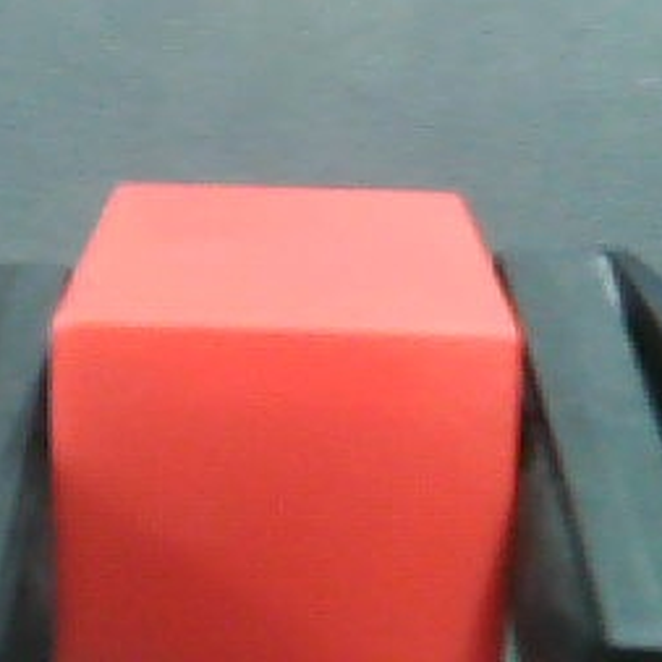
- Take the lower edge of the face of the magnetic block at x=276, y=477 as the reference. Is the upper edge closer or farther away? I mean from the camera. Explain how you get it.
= Normal (right, down, forward): x=0.02, y=0.45, z=-0.89
Result: Closer
